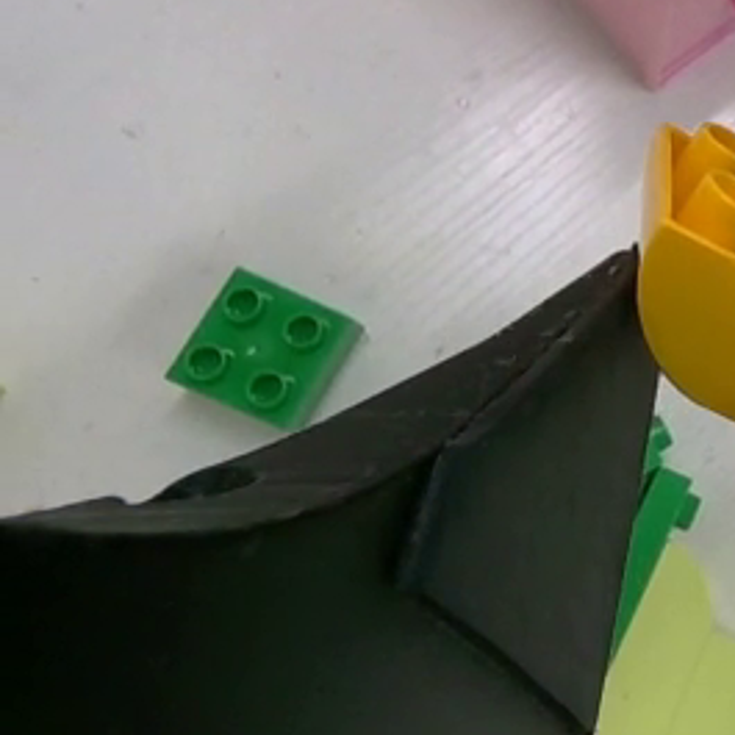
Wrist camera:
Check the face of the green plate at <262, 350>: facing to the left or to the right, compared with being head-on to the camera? Left.
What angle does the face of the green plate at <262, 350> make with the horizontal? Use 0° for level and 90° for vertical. 1°.
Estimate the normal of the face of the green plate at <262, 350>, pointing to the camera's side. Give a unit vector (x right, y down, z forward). (-0.16, -0.11, -0.98)
